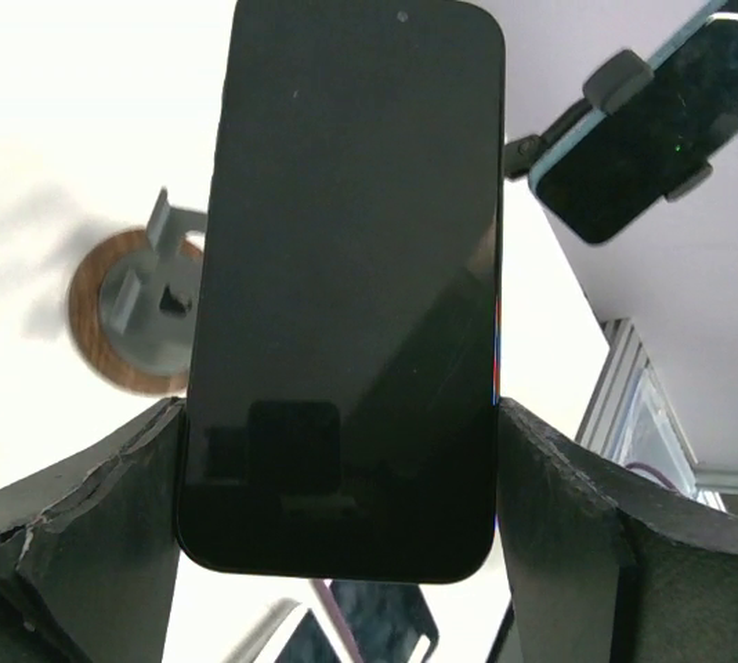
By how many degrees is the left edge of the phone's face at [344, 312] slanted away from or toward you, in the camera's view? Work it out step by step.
Normal (right, down, forward): [0.08, -0.18, -0.98]
Result: toward by 2 degrees
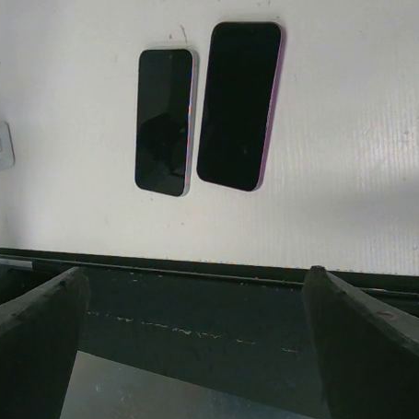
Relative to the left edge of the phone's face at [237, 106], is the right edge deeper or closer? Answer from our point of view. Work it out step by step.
Normal (right, down, forward): [-0.54, 0.15, -0.83]
Result: closer
